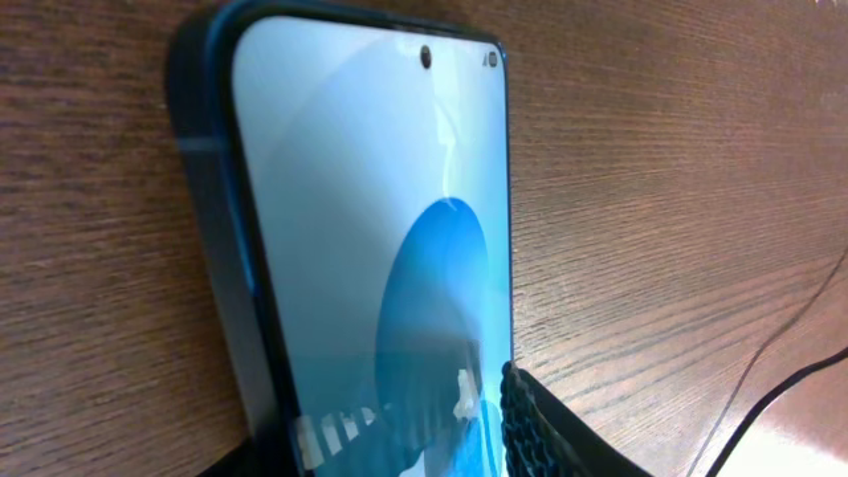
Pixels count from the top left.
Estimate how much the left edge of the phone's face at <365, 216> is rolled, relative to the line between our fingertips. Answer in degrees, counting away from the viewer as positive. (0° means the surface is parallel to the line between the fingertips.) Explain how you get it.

Normal (right, down, forward): [0.63, 0.15, -0.76]
Line between the fingertips: [1.00, 0.01, 0.00]
Result: -40

